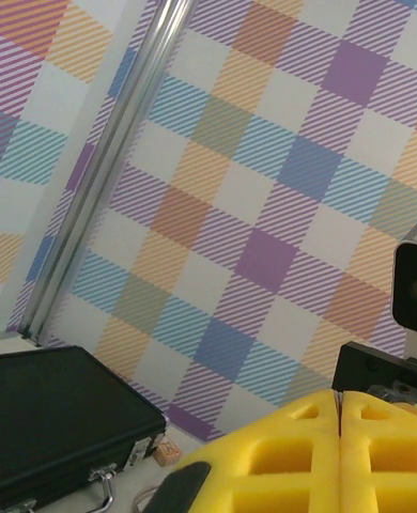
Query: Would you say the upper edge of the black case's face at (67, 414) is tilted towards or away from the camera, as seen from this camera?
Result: Away
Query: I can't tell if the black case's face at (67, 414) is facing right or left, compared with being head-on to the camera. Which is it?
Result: Right
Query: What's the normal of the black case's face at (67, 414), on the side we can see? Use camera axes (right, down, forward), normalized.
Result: (0.41, -0.89, -0.19)
